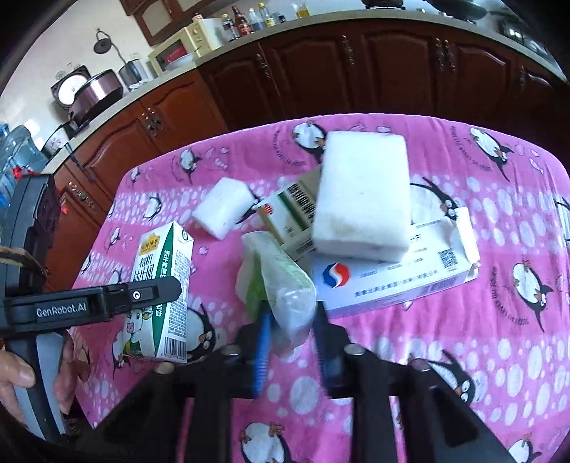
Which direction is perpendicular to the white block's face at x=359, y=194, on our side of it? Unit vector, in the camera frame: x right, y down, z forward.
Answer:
x=-0.31, y=-0.38, z=-0.87
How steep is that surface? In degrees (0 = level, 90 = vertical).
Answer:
17°
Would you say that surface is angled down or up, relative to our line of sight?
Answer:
up
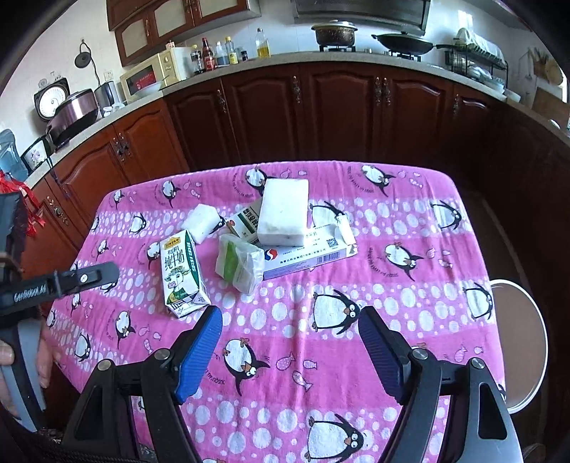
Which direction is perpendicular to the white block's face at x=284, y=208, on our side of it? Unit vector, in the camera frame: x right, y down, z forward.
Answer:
x=-0.09, y=-0.49, z=-0.87
